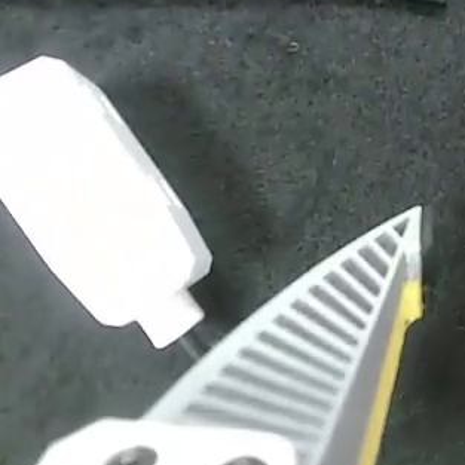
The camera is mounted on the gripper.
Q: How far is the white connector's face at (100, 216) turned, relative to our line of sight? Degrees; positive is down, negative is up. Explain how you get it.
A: Normal (right, down, forward): [-0.01, -0.03, -1.00]
Result: -3
